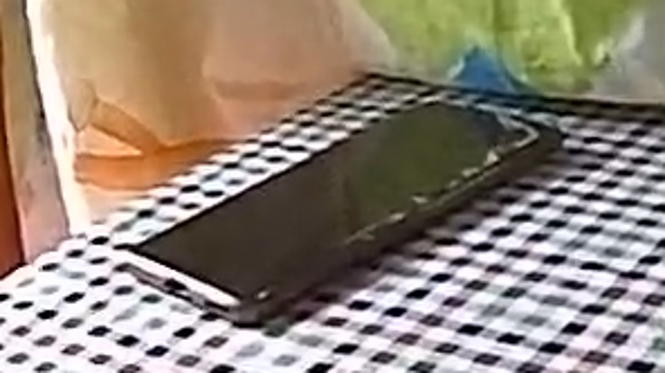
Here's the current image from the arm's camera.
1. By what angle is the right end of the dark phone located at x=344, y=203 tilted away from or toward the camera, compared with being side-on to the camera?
away by 35°
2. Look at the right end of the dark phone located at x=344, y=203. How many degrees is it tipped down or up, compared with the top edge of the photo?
up by 27°
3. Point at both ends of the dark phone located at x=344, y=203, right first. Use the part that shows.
x=545, y=103 and x=148, y=307
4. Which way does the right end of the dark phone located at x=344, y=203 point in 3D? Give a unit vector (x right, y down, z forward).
(0.76, -0.35, 0.55)
